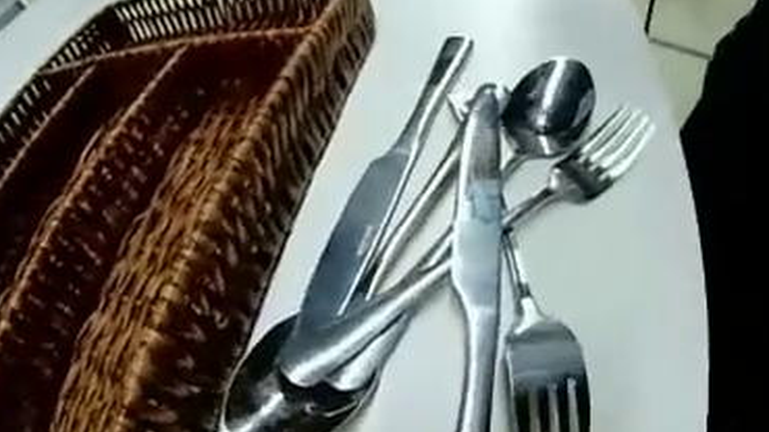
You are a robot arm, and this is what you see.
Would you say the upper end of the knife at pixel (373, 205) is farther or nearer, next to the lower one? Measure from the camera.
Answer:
Farther
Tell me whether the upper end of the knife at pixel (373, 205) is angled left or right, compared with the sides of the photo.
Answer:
Right
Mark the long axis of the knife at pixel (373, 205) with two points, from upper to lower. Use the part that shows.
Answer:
(465, 36) and (282, 377)
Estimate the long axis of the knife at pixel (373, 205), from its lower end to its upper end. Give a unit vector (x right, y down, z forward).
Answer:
x=0.38, y=-0.75, z=0.54
